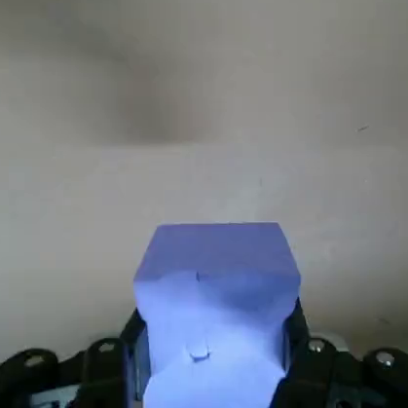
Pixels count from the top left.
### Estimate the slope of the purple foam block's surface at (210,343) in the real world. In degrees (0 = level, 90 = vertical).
8 deg.

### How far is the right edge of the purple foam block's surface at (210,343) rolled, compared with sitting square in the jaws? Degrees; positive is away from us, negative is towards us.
5

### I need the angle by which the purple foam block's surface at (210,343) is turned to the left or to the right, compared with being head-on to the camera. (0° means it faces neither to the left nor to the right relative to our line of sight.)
0 deg.

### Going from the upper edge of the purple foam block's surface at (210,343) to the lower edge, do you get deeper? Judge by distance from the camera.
Yes.

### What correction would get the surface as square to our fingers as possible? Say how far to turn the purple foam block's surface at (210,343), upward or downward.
Turn it upward by 1 deg.

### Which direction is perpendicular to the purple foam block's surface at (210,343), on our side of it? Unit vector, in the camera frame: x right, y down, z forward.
x=-0.02, y=0.20, z=-0.98

